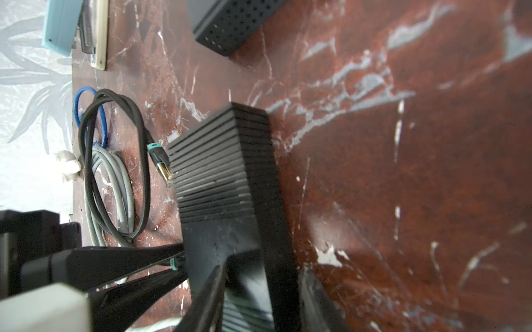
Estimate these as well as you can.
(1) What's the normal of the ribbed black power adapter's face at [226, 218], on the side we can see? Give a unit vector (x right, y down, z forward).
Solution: x=-0.58, y=0.04, z=-0.82
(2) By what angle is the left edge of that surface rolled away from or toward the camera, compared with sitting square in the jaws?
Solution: Away by 38°
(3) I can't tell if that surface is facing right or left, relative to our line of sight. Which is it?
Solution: Left
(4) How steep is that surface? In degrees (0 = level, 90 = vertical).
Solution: 1°
